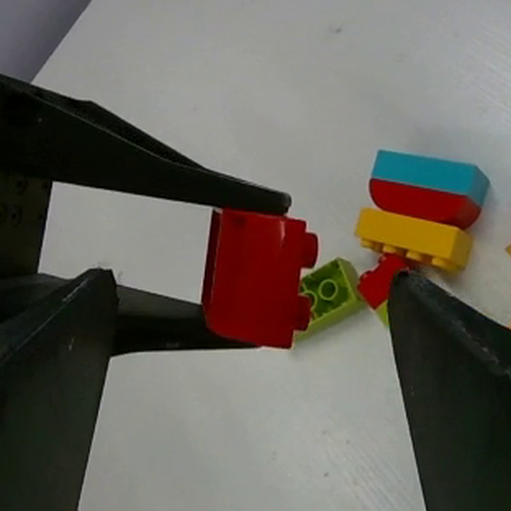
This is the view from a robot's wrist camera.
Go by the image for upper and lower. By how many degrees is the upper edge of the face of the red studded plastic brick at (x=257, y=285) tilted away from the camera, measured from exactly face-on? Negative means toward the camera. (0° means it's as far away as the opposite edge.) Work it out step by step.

Normal (right, down, forward): [-0.20, 0.00, -0.98]
Result: -2

